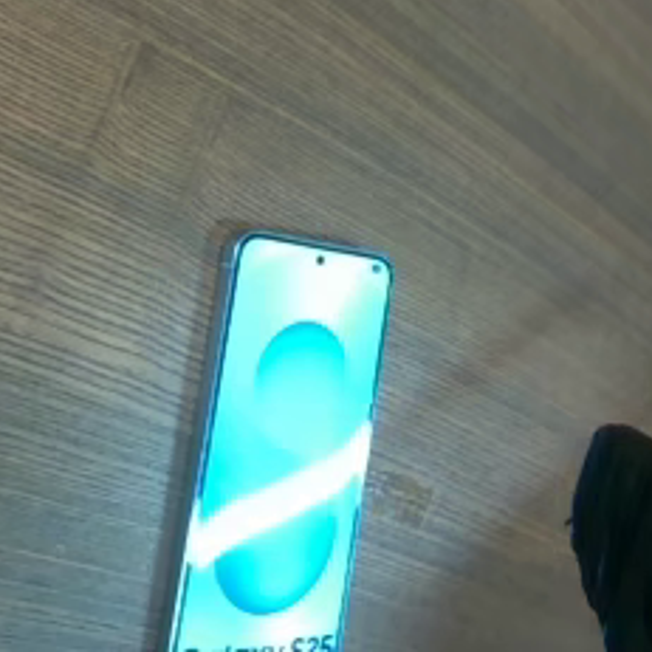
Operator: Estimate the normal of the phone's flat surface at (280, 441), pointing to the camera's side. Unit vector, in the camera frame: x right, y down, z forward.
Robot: [0.66, 0.15, -0.74]
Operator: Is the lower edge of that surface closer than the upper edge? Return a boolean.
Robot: False
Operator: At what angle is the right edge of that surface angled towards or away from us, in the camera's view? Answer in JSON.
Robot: {"direction": "away", "degrees": 40}
